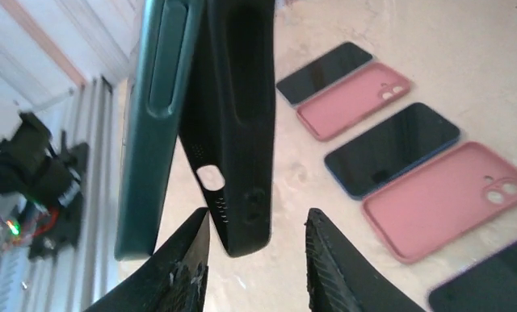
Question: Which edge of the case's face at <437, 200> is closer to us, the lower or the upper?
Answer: lower

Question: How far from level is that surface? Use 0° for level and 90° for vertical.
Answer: 1 degree

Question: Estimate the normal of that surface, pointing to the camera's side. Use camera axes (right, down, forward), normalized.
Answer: [-0.30, -0.57, -0.76]

